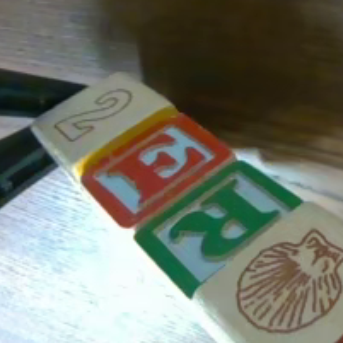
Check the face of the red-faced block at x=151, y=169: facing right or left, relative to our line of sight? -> Left.
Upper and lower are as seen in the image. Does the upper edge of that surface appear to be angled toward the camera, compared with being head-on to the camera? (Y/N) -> N
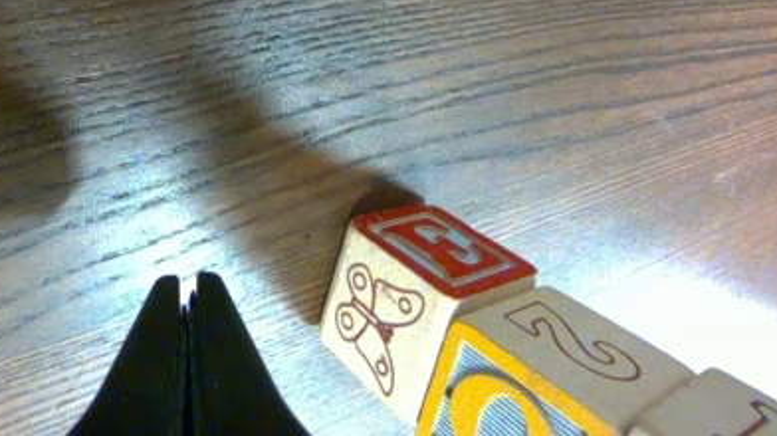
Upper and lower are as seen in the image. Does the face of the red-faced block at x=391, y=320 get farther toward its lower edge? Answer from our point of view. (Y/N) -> Y
